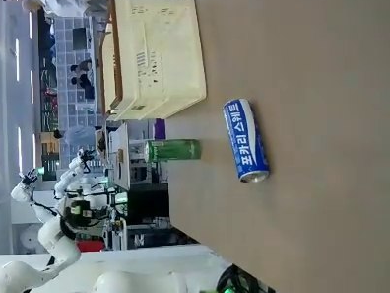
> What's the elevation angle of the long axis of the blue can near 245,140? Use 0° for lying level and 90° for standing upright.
3 degrees
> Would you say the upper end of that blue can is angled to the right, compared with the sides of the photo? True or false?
False
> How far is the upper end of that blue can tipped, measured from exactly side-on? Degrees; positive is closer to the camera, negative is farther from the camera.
-20
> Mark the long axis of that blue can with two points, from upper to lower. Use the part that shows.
233,99 and 256,182
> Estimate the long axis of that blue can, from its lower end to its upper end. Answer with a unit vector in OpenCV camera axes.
x=-0.21, y=-0.91, z=0.35
